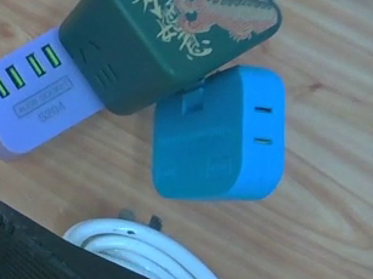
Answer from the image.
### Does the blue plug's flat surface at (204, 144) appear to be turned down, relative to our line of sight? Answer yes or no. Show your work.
Normal (right, down, forward): [-0.84, -0.10, -0.53]
Result: no

